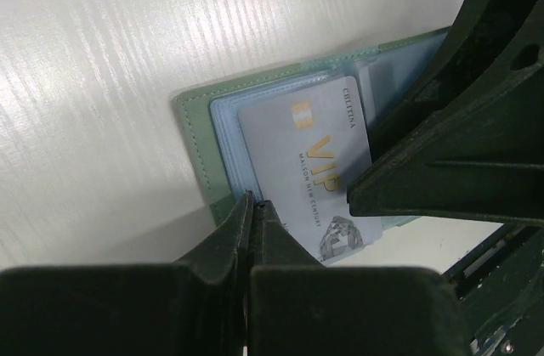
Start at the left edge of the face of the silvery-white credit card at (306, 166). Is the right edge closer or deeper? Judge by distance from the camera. Deeper.
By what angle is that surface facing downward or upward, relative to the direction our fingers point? Up by 38 deg.
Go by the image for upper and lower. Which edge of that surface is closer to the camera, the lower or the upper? Upper.
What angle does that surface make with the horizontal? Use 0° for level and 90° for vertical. 13 deg.
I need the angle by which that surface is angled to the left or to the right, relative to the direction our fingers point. Right by 18 deg.
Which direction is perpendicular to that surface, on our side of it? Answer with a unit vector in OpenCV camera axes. [0.24, 0.24, -0.94]
